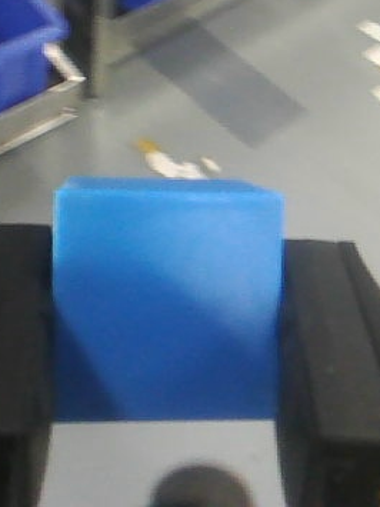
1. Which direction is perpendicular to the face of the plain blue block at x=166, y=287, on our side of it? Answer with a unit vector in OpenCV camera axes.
(0.12, 0.40, -0.91)
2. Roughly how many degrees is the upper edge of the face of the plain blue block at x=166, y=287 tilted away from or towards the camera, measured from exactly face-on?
27 deg towards the camera.
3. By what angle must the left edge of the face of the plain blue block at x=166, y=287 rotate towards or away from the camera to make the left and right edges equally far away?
Turn it 5 deg away from the camera.
